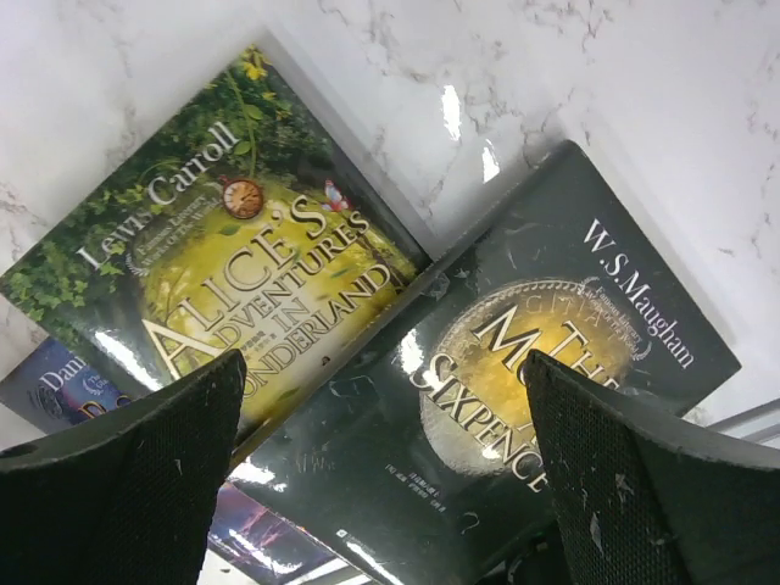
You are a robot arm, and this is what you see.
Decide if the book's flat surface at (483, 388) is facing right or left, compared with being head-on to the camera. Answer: Right.
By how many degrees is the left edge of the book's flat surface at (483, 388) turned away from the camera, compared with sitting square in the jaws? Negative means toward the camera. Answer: -6
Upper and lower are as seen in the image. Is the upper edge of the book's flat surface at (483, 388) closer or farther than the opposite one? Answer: Closer.
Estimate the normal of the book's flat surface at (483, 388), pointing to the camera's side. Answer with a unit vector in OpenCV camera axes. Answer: x=0.11, y=0.31, z=-0.94
